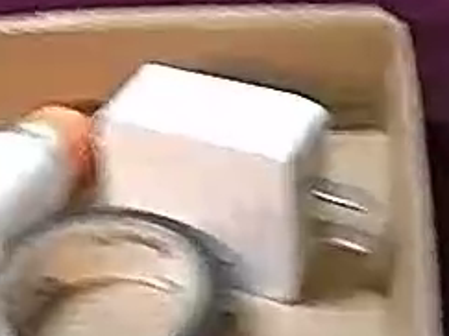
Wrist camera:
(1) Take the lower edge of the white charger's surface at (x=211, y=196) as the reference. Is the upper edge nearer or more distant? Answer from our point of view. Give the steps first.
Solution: Normal (right, down, forward): [-0.43, 0.48, -0.76]
Result: nearer
